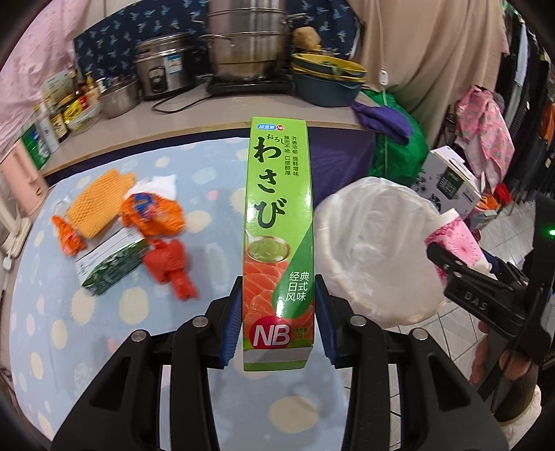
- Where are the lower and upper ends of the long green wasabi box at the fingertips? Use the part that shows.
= 277,372 and 279,116
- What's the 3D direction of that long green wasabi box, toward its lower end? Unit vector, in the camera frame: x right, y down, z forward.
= (-0.01, 0.97, -0.25)
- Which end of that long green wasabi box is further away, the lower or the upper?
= upper
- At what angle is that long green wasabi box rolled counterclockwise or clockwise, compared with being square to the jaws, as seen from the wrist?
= 0°
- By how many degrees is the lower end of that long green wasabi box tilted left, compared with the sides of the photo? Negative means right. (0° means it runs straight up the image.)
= 1
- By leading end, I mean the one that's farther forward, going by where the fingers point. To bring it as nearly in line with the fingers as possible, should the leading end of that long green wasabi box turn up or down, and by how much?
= turn it down by 60°
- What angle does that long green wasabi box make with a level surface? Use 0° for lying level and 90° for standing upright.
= 22°
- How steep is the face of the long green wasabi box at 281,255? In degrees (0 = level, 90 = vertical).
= 23°
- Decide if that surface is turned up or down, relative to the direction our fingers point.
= up
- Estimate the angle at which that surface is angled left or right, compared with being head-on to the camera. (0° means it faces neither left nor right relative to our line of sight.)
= right by 10°
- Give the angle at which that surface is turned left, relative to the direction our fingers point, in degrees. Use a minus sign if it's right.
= -10
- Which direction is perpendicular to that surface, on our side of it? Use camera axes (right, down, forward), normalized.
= (0.16, -0.24, -0.96)
